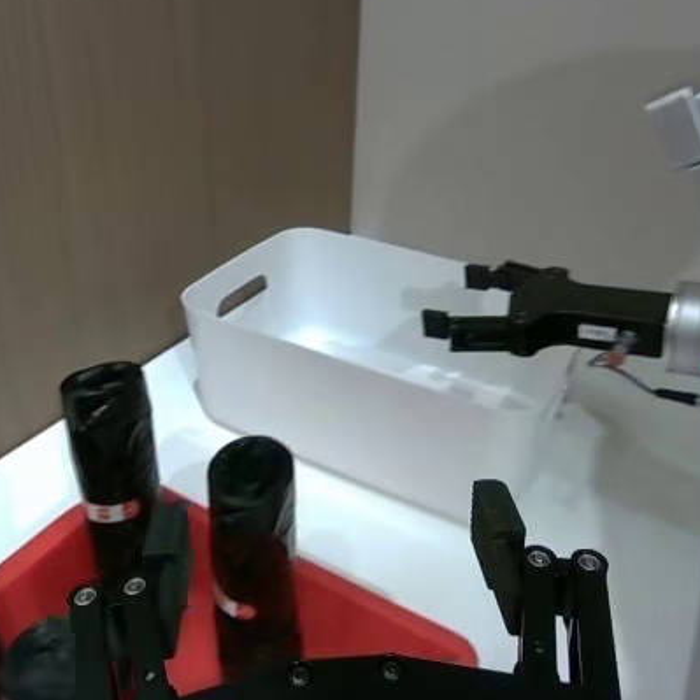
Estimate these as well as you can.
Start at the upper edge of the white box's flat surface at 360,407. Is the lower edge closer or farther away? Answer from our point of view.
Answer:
farther away
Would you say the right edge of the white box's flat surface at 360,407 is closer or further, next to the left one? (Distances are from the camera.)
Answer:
closer
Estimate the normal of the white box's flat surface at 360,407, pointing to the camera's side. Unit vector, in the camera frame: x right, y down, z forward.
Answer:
x=-0.48, y=0.53, z=-0.70
